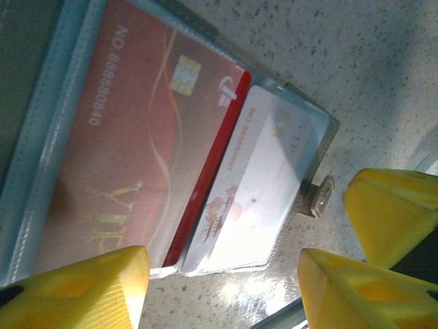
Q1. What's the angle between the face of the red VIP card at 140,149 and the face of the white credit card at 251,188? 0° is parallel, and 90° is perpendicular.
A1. 3 deg

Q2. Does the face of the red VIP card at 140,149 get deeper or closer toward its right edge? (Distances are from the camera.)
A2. Deeper

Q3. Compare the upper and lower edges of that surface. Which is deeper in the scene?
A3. Lower

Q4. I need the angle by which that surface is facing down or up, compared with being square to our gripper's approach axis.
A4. 1 deg up

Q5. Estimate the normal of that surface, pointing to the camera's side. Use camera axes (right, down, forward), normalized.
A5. [0.54, 0.37, -0.75]

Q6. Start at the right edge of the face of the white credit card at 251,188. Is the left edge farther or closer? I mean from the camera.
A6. Closer

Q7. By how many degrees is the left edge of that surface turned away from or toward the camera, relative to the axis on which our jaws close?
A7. 37 deg toward

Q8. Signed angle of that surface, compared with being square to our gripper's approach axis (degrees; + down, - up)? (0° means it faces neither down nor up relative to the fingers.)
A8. 1

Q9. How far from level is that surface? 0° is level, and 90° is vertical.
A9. 1 deg

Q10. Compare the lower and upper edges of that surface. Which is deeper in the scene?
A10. Lower

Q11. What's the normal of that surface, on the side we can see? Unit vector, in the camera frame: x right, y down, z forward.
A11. [0.58, 0.37, -0.72]

